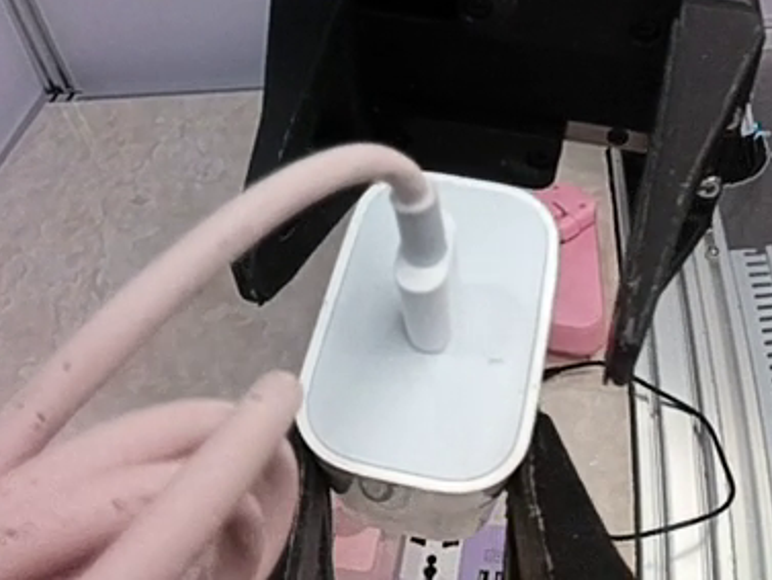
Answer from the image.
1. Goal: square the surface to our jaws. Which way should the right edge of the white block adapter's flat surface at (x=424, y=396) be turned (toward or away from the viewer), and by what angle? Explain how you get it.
Normal (right, down, forward): [-0.09, -0.46, -0.88]
Line between the fingertips: [1.00, -0.02, -0.04]
Result: Turn it 3° away from the viewer.
